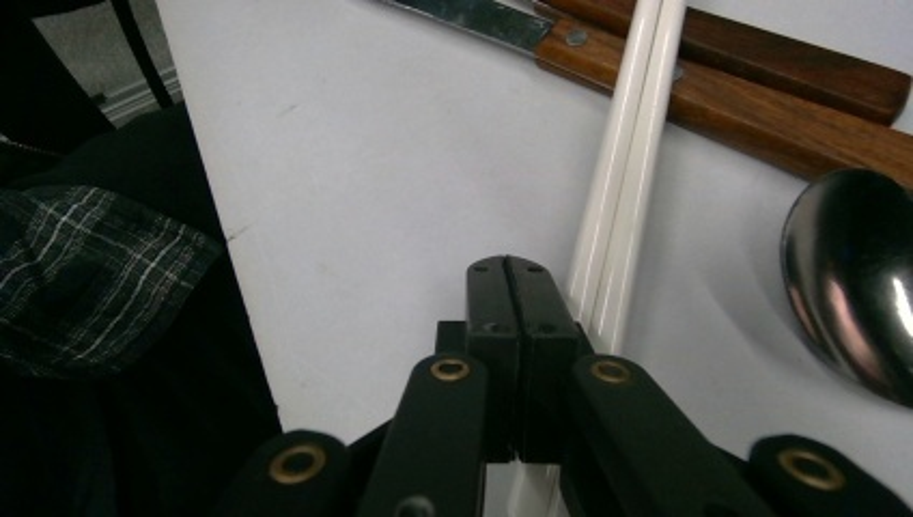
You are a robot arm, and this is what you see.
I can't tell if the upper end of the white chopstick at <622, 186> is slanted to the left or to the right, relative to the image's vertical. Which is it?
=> to the right
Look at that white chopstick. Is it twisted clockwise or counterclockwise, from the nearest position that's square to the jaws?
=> clockwise
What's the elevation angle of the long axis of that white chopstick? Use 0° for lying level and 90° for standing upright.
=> 10°
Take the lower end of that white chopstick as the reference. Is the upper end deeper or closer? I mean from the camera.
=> deeper
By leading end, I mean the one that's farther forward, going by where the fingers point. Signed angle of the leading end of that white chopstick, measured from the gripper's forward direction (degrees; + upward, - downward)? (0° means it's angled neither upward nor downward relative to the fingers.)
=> 63
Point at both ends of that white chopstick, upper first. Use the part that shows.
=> <662, 0> and <587, 348>
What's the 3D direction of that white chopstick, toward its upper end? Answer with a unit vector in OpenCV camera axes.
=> (0.26, -0.95, 0.16)
